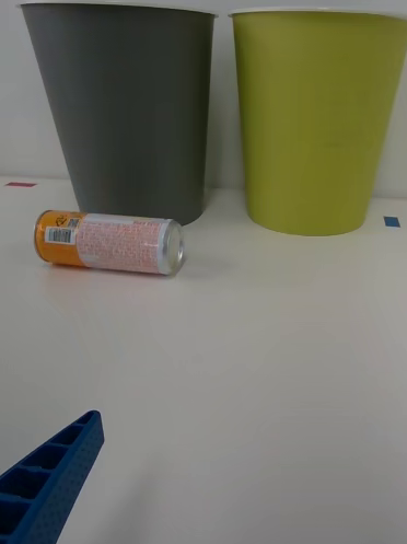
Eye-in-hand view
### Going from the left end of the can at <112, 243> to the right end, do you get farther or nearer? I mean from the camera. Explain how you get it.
Ends: right <183, 250>; left <34, 235>
Axis, left to right (right, down, forward): [0.96, 0.10, -0.25]
Result: nearer

